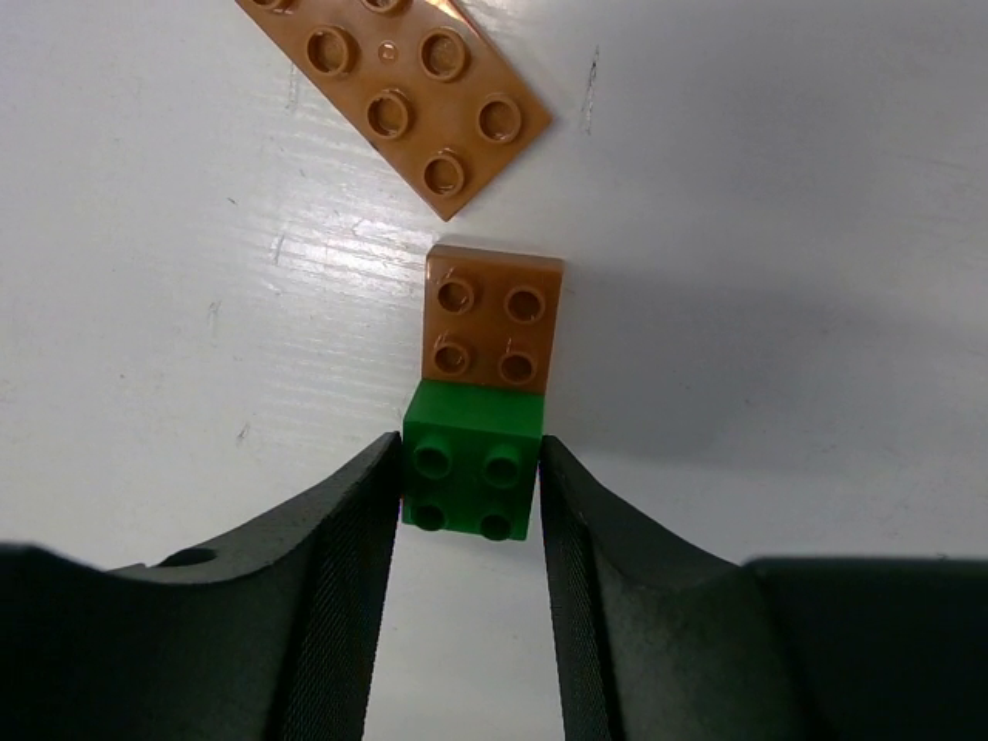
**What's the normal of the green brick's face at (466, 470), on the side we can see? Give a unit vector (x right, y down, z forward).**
x=-0.12, y=0.37, z=-0.92

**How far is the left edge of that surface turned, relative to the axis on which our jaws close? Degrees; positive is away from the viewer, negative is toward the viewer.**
6

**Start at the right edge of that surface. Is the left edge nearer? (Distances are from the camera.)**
No.

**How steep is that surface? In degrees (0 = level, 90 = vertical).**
5°.

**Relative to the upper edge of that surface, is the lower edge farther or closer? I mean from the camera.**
Farther.

